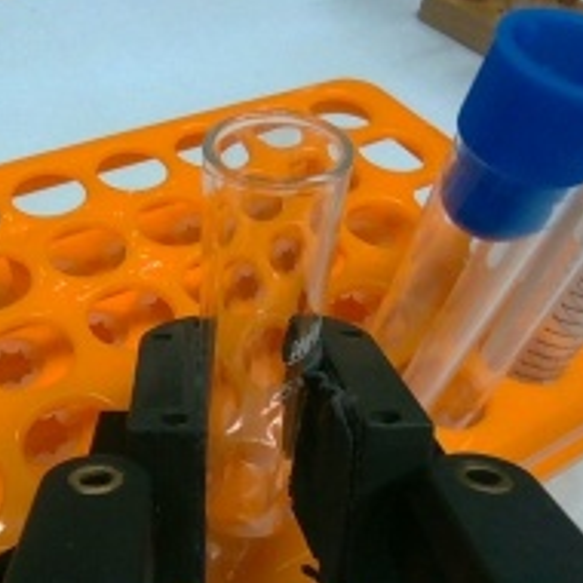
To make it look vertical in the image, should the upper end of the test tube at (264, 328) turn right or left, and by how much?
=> turn it left by 8 degrees
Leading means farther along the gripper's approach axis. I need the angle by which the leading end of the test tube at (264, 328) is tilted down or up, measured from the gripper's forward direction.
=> down by 66 degrees
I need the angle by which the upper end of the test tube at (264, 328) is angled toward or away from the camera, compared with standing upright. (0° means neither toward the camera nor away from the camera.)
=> away from the camera by 9 degrees
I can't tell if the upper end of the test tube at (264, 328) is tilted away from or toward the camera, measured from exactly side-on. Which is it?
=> toward the camera
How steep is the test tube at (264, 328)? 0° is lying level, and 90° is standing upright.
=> 80 degrees
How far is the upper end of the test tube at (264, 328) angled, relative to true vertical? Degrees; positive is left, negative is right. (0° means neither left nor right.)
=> 4
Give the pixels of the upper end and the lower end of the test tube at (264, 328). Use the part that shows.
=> (293, 112) and (235, 536)
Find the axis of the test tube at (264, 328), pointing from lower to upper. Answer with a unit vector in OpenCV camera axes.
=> x=0.13, y=-0.81, z=-0.57
